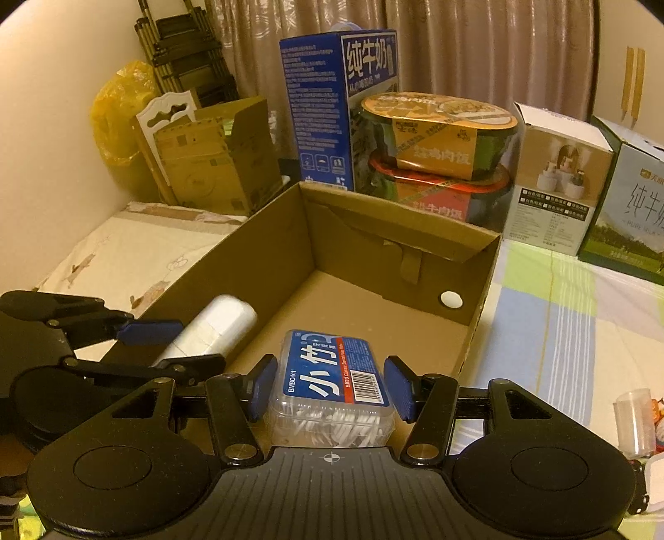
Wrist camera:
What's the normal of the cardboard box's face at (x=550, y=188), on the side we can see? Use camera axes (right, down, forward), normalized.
(-0.40, 0.67, -0.63)

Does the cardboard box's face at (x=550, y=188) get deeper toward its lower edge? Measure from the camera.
yes

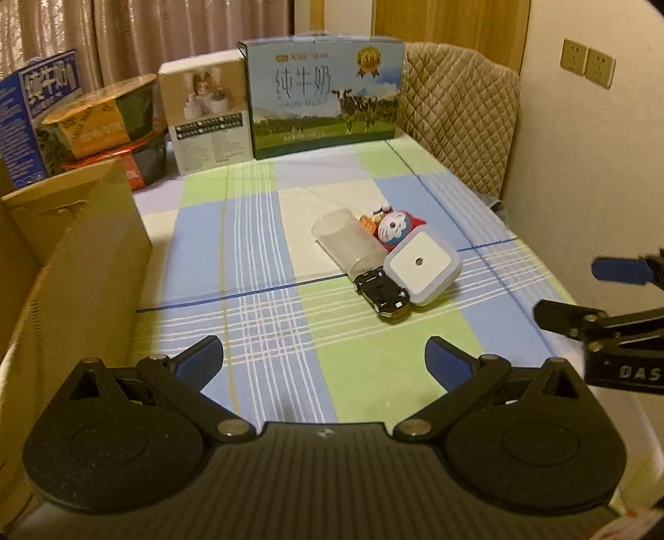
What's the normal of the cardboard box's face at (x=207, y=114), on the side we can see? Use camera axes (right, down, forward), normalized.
(0.36, 0.69, -0.63)

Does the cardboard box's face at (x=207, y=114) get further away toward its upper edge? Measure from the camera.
no

